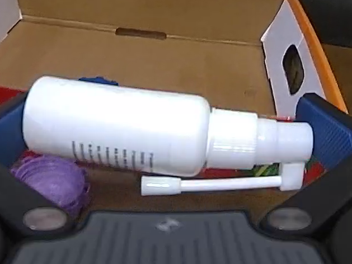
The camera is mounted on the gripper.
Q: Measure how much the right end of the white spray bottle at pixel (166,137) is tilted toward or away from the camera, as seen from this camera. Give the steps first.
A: Ends: right (310,161); left (24,101)
Axis, left to right (right, down, forward): (0.97, 0.21, 0.12)
Result: Away from the camera by 7 deg.
